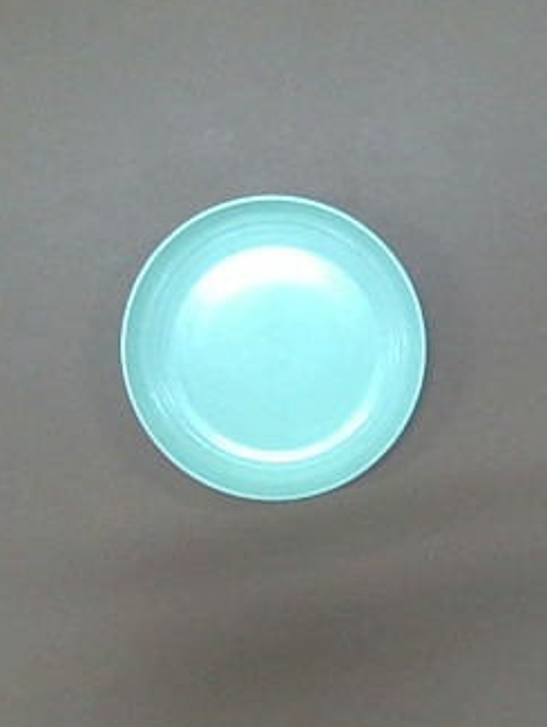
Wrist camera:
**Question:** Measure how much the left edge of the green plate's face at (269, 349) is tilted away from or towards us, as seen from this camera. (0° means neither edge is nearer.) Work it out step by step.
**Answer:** Normal (right, down, forward): x=-0.03, y=0.06, z=-1.00
Result: 2 deg away

